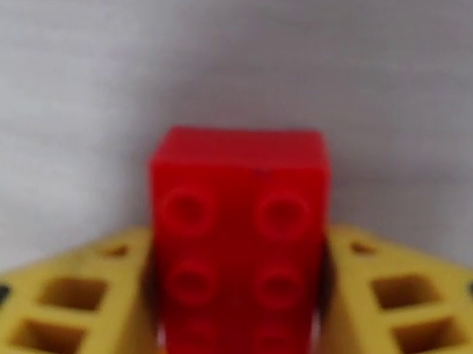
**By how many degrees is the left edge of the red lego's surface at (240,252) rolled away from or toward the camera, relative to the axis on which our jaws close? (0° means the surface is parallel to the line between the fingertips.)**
0 deg

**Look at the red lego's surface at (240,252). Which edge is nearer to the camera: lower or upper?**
upper

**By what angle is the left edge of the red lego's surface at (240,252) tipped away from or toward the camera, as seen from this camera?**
0 deg

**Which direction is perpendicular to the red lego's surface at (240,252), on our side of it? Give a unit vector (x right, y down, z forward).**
[-0.01, 0.35, -0.94]

